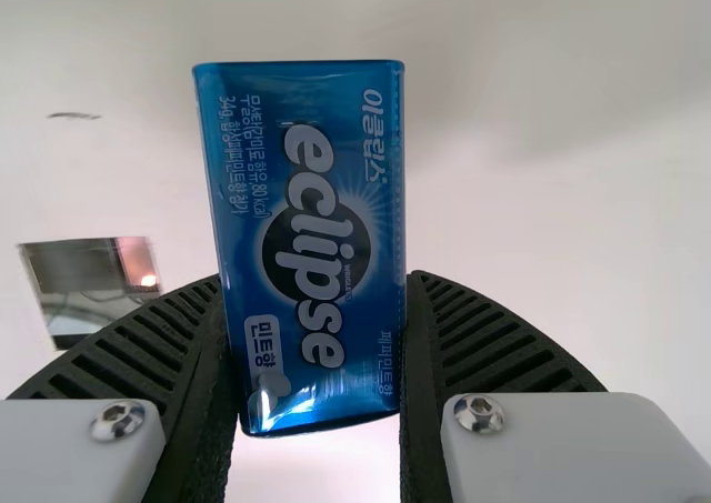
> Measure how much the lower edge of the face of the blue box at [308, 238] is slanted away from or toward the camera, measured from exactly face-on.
13 degrees away
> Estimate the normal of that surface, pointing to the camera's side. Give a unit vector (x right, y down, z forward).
x=0.16, y=0.25, z=-0.96
